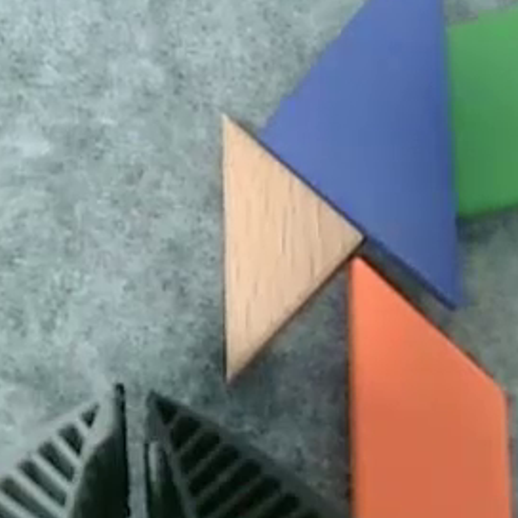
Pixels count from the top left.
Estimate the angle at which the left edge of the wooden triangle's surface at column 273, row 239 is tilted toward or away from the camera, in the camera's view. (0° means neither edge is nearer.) 6 degrees toward
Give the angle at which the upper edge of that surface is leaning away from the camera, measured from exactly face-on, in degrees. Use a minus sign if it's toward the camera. 13
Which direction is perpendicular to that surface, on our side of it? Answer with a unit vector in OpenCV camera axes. [0.09, -0.19, -0.98]
